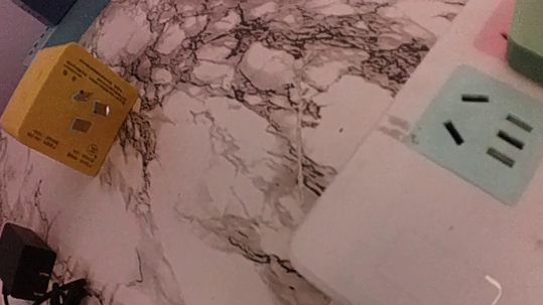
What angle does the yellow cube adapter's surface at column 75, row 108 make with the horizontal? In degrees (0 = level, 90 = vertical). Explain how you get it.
Normal (right, down, forward): [0.78, 0.24, -0.58]
Up: [-0.43, -0.45, -0.79]
Result: 89°
